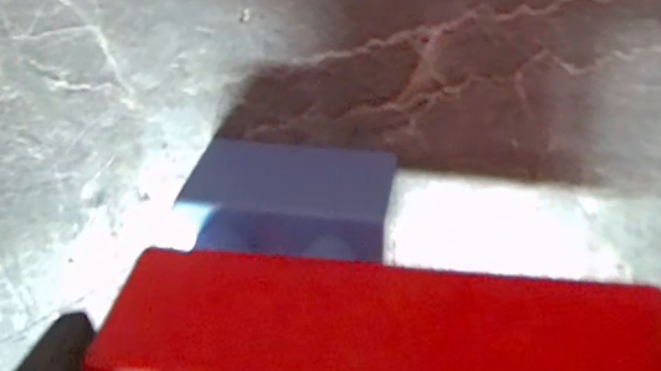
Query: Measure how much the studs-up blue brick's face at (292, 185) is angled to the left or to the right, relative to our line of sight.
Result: 4° to the left.
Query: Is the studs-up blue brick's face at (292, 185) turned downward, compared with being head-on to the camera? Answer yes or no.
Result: No.
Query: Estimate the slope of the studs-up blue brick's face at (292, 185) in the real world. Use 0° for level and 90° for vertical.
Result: 88°.
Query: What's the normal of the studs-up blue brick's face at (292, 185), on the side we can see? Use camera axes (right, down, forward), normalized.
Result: (-0.02, -0.86, -0.51)
